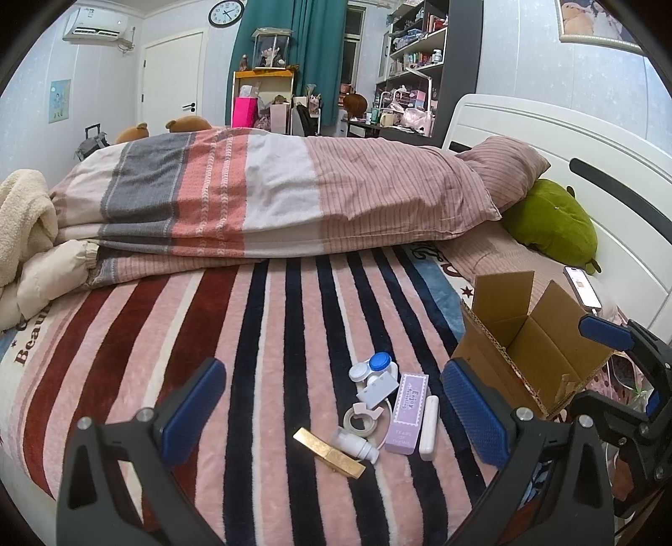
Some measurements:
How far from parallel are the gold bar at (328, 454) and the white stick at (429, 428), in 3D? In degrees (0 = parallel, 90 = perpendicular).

72°

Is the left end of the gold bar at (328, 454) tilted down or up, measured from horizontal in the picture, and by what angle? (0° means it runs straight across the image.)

35° up

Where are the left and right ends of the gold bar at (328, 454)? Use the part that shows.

(296, 431) and (360, 475)

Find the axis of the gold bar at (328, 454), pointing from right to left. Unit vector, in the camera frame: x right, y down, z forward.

(-0.80, -0.42, 0.42)

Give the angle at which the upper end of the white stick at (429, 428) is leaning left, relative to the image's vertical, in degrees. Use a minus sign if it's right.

-7

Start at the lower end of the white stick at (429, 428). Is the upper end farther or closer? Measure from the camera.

farther

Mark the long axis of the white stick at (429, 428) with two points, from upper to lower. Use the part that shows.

(432, 395) and (424, 460)

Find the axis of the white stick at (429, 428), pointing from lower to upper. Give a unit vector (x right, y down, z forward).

(0.30, -0.49, 0.82)

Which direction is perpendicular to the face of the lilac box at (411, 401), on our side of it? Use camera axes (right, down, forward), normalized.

(-0.07, -0.85, -0.52)

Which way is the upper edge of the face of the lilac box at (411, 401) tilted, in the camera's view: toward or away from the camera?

away

